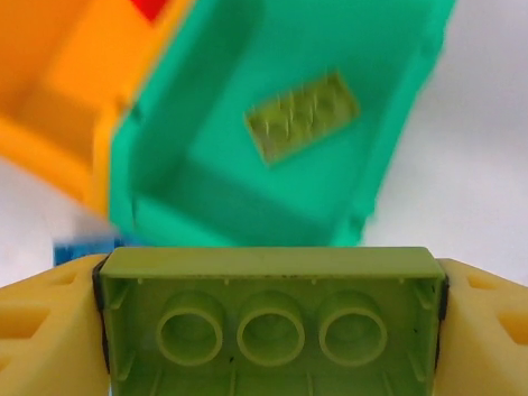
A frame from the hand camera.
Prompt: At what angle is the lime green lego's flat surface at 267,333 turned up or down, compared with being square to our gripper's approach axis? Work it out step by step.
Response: Normal (right, down, forward): x=-0.02, y=0.31, z=-0.95
Fingers: x=0.01, y=-0.59, z=0.81
Result: 18° up

